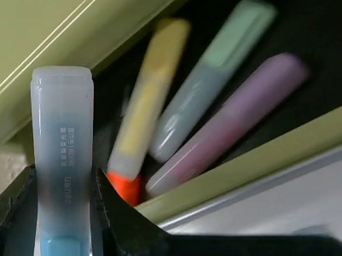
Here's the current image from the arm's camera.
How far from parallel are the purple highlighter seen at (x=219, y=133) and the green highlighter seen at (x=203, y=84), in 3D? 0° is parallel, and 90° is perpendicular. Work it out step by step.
Ends: right (x=299, y=59); left (x=150, y=196)
Axis, left to right (right, down, forward): x=0.69, y=-0.70, z=-0.16
Other ends: upper (x=264, y=1); lower (x=151, y=156)
Other axis, lower to upper: x=0.56, y=-0.80, z=-0.23
Result: 10°
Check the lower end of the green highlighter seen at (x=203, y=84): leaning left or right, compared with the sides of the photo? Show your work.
Ends: lower (x=151, y=156); upper (x=264, y=1)
Result: left
